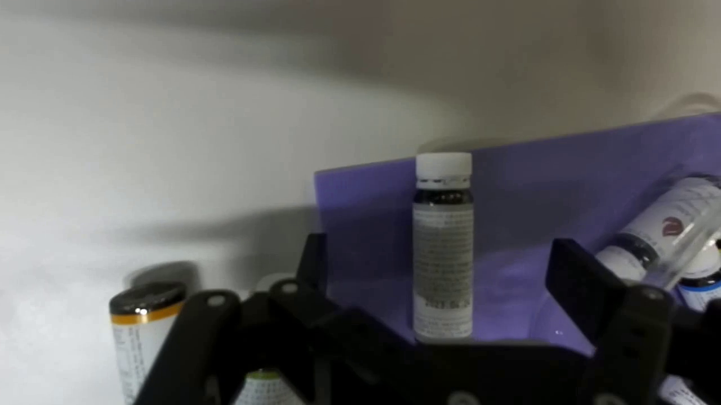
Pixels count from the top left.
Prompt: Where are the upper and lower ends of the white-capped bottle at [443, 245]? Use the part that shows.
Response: [444, 152] and [443, 342]

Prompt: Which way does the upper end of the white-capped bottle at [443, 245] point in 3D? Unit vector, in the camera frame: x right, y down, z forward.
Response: [-0.02, -1.00, -0.10]

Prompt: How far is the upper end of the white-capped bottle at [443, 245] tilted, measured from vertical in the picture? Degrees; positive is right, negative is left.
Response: 0

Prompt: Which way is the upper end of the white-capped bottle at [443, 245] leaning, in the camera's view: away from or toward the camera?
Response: toward the camera

